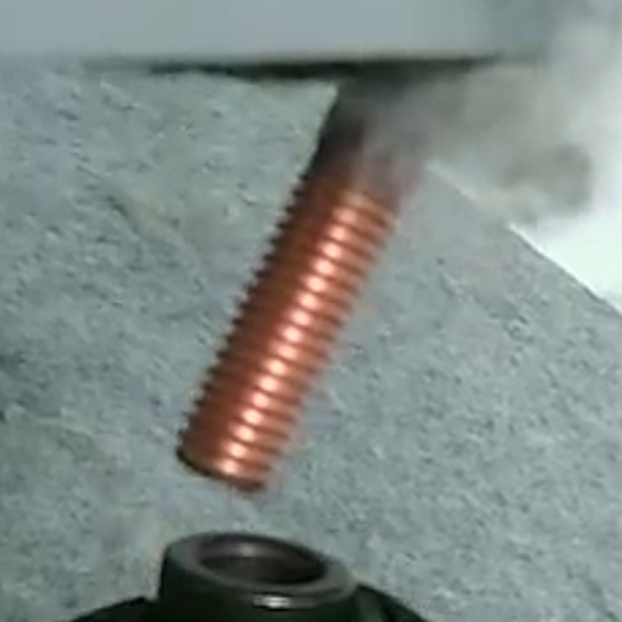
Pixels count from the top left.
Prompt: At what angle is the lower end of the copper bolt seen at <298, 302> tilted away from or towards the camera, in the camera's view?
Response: 4° towards the camera

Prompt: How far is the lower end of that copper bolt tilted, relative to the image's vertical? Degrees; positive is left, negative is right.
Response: 27

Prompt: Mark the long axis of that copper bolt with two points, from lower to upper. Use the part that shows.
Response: <208, 475> and <390, 124>

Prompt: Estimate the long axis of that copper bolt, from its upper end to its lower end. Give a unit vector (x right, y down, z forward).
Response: [-0.46, 0.89, -0.07]

